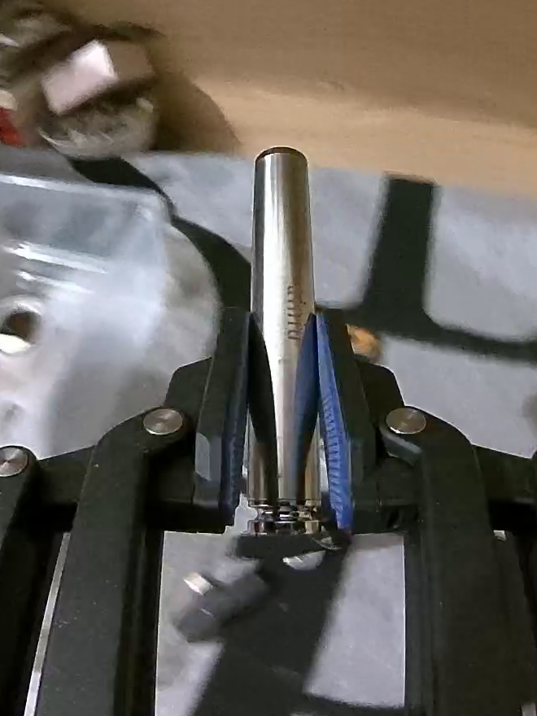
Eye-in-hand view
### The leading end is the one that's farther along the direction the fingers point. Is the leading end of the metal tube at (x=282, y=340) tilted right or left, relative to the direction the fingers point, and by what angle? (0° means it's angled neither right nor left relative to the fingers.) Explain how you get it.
Ends: upper (x=281, y=147); lower (x=283, y=530)
Axis, lower to upper (right, down, forward): (0.01, -0.92, 0.40)
Fingers: (0.01, -0.54, 0.84)
Result: 0°

